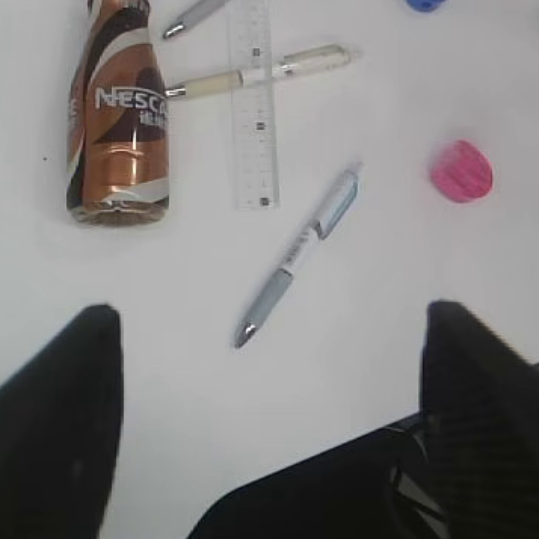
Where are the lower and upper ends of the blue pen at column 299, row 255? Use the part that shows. column 233, row 345 and column 363, row 167
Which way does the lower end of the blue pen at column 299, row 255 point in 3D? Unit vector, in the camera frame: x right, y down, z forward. (-0.58, 0.77, -0.29)
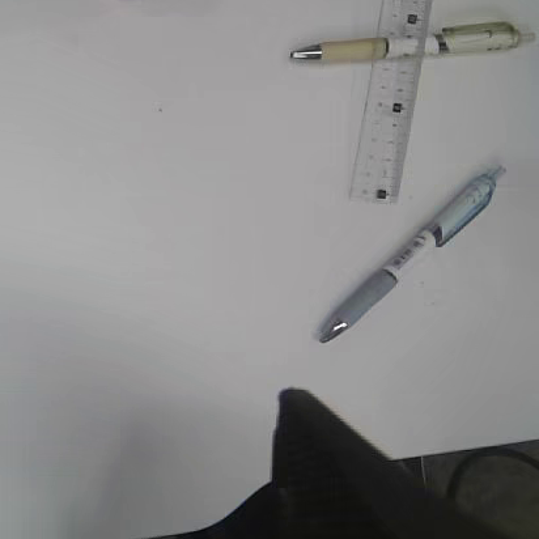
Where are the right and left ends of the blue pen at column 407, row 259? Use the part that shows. column 505, row 170 and column 319, row 339
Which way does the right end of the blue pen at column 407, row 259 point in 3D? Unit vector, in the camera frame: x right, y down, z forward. (0.72, -0.66, 0.24)
